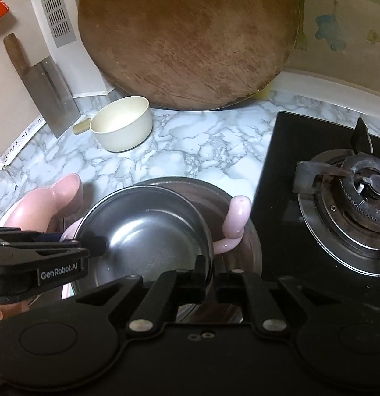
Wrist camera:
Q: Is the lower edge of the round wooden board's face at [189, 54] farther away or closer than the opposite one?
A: farther away
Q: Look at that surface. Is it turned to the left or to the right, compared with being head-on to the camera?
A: left
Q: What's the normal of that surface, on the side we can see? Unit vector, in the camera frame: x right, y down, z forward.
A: x=-0.28, y=0.82, z=-0.49
